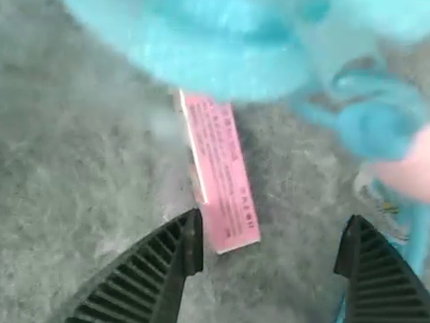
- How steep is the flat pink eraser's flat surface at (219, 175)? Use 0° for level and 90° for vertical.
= 3 degrees
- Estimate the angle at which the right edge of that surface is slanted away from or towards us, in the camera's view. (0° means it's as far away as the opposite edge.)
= Away by 10 degrees
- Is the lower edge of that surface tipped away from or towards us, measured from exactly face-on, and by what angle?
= Away by 5 degrees
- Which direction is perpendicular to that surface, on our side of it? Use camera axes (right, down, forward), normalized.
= (0.16, 0.06, -0.99)
